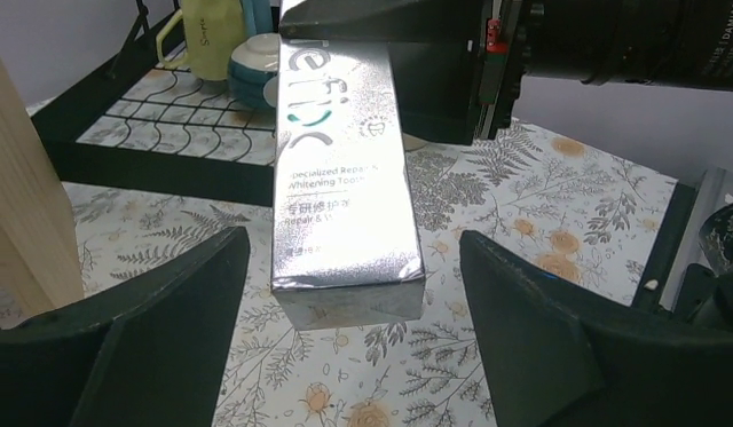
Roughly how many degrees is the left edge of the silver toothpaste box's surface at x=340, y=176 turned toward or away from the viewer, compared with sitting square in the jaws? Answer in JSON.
{"direction": "away", "degrees": 5}
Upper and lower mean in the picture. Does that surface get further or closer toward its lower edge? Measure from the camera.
Closer
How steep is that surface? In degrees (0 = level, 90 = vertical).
17 deg
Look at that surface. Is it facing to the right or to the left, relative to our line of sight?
Left
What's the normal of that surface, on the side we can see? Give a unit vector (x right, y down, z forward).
(-0.08, -0.50, -0.86)
